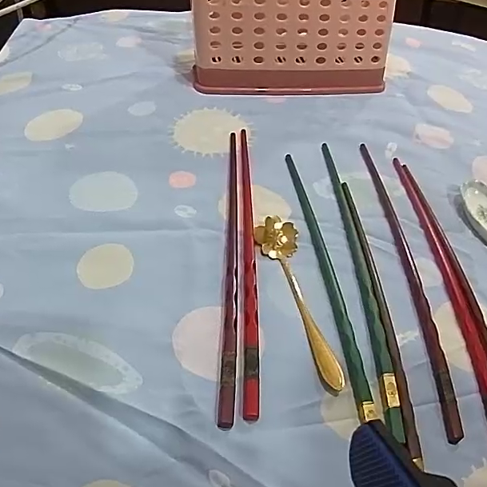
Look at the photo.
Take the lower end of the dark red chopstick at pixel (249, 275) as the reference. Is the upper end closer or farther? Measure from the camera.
farther
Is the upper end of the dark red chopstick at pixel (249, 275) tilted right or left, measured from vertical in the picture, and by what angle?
left by 2 degrees
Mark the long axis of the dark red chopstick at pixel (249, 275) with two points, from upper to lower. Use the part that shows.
(242, 129) and (250, 421)
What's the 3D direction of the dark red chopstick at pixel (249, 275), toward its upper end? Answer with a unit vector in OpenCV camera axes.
(-0.02, -0.72, 0.69)
